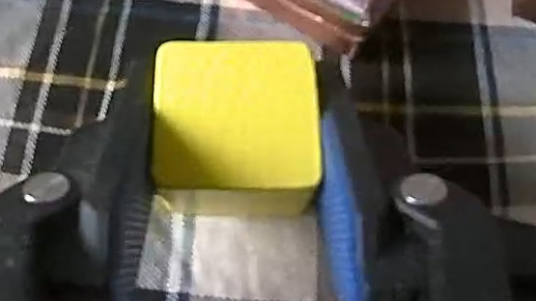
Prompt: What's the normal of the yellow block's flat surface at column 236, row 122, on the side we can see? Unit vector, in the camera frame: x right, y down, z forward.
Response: (0.04, -0.18, -0.98)

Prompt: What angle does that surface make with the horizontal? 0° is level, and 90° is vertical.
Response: 8°

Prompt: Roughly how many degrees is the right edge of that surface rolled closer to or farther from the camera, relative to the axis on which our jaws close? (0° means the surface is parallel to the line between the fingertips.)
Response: Closer by 2°

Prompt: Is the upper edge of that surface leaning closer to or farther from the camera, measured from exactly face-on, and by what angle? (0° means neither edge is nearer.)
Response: Farther by 13°

